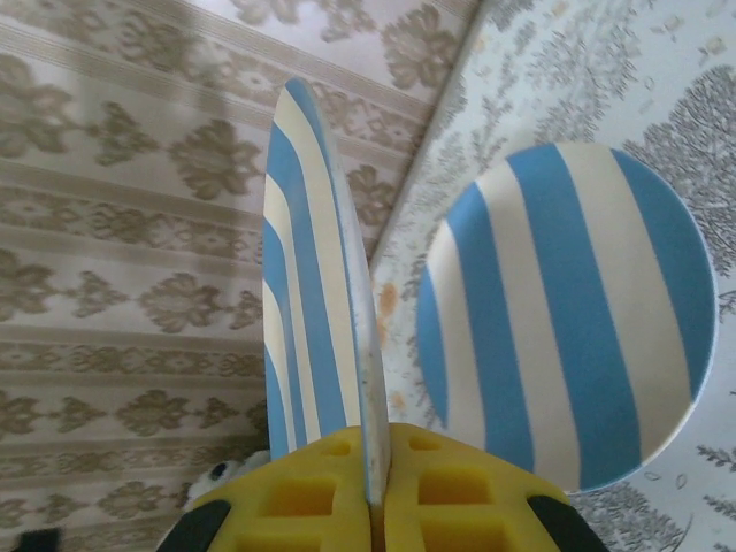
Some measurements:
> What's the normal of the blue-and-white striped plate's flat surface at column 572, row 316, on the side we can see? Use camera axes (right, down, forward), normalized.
(-0.85, -0.13, -0.50)
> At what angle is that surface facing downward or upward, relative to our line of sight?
5 degrees up.
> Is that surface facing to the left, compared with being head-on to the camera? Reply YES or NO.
YES
